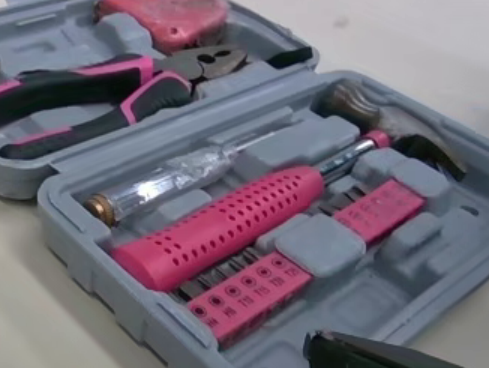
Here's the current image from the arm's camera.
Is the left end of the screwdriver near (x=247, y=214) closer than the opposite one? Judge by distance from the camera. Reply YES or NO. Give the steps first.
Ends: left (x=126, y=281); right (x=387, y=136)
Axis, right to left (right, down, forward): x=-0.60, y=0.30, z=-0.75
Result: YES
